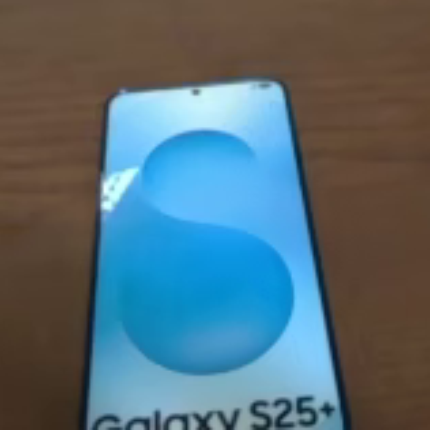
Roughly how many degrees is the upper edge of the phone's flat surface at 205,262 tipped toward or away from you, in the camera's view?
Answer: Away by 39 degrees.
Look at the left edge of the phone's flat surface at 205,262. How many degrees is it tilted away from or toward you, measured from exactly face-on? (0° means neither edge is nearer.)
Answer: Away by 5 degrees.
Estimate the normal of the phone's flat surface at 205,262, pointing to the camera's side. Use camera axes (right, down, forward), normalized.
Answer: x=-0.06, y=-0.67, z=-0.74
